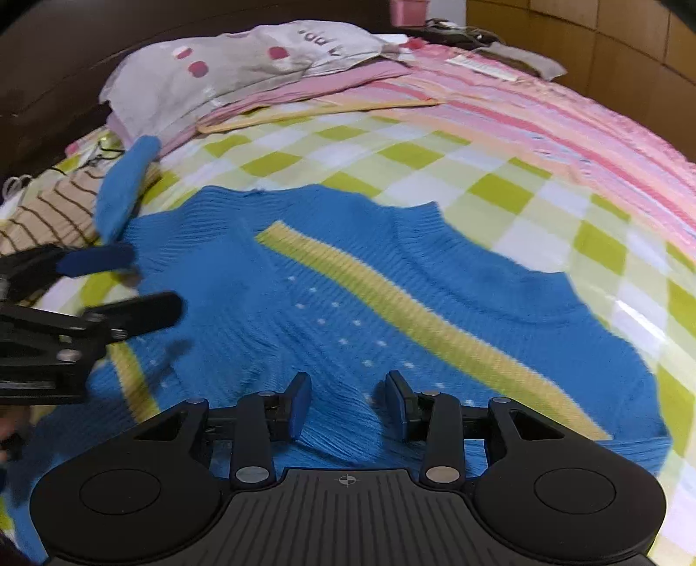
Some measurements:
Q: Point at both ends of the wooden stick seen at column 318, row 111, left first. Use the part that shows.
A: column 198, row 135 and column 441, row 104
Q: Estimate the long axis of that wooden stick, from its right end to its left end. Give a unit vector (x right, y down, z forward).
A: [-0.93, 0.26, -0.25]
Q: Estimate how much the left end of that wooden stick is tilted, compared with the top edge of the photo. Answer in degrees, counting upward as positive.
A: -7
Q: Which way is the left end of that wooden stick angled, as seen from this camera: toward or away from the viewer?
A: toward
